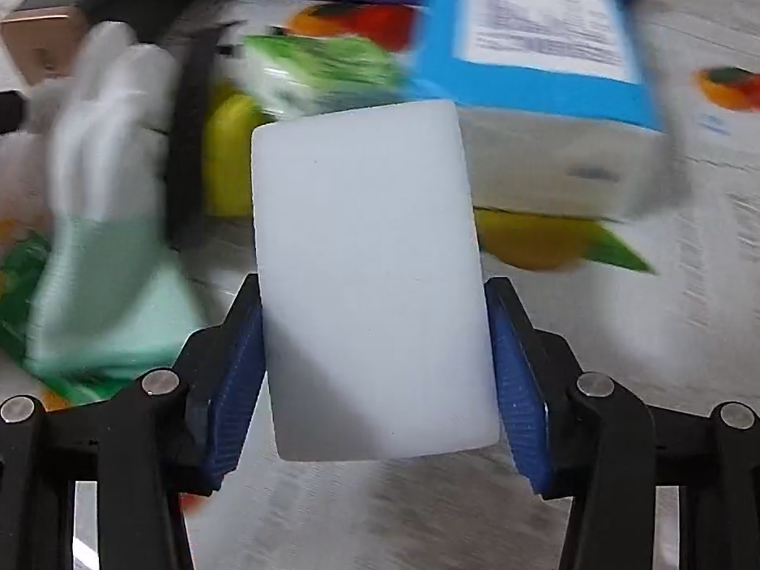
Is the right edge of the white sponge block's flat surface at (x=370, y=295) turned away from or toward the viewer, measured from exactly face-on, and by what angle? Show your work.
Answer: Normal (right, down, forward): [-0.08, -0.05, -0.99]
Result: Toward by 6 degrees.
